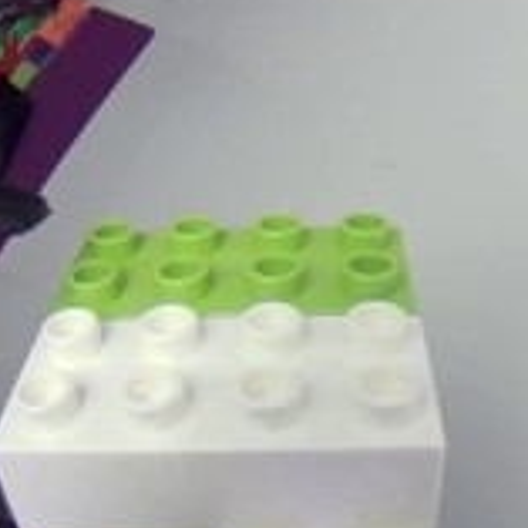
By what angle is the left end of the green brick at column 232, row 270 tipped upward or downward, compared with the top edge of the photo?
3° down.
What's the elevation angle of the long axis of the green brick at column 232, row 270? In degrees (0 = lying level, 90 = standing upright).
41°.
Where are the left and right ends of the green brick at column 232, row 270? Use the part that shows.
column 54, row 281 and column 411, row 264
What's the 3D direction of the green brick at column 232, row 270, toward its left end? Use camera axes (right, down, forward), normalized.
x=-1.00, y=0.04, z=-0.03
